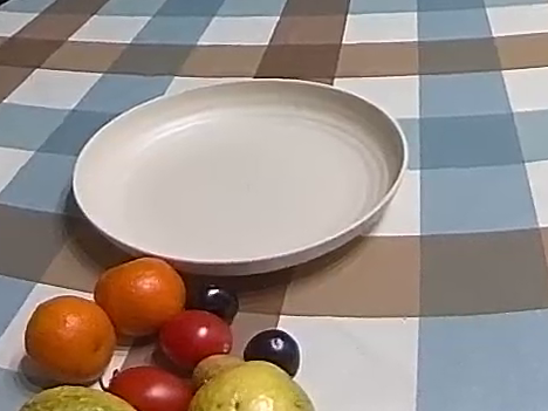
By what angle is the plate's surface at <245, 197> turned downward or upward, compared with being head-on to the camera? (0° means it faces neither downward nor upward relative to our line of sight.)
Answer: Up by 52 deg
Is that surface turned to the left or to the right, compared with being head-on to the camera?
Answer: Left
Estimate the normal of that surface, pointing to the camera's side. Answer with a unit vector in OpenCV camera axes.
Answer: x=-0.09, y=-0.78, z=-0.62
